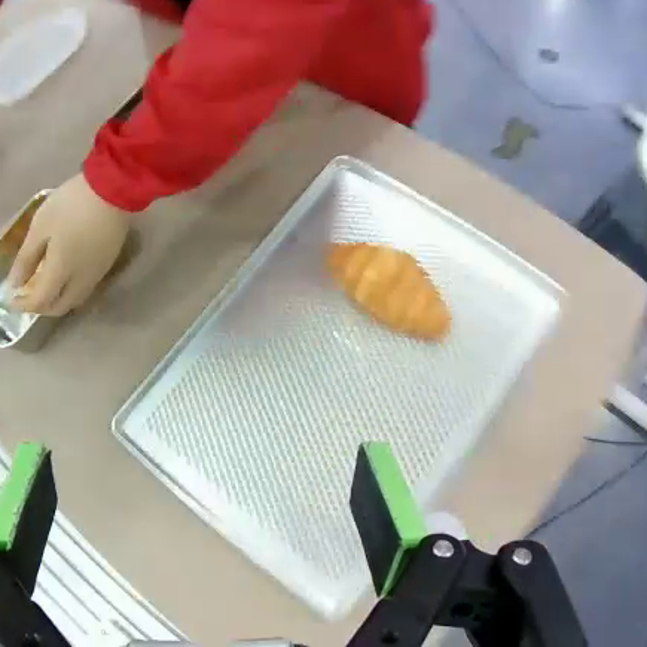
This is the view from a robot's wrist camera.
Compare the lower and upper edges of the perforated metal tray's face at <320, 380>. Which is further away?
upper
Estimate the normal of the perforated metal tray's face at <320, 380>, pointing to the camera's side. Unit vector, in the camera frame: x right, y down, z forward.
[-0.05, -0.31, -0.95]
